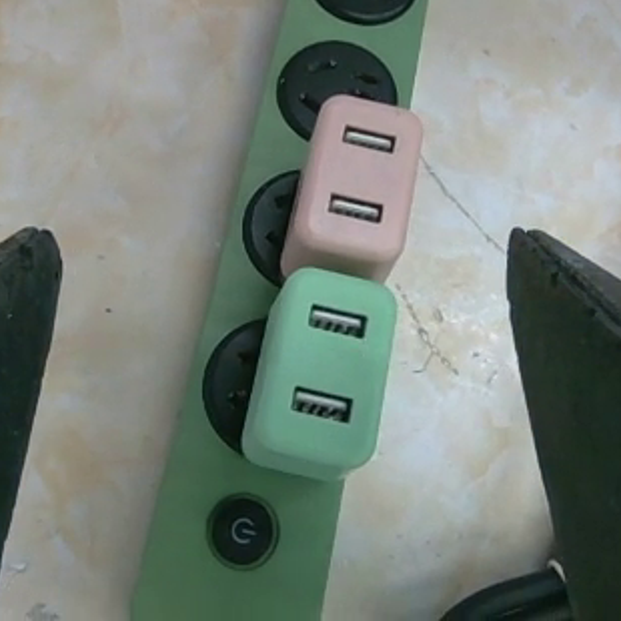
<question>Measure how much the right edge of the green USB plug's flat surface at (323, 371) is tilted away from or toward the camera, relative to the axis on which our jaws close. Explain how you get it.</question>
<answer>Normal (right, down, forward): x=0.12, y=-0.22, z=-0.97
Line between the fingertips: x=1.00, y=0.00, z=0.03
Result: 5 deg away</answer>
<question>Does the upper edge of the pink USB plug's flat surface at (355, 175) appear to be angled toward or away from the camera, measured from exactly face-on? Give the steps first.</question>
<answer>Normal (right, down, forward): x=0.11, y=-0.24, z=-0.96
Result: away</answer>
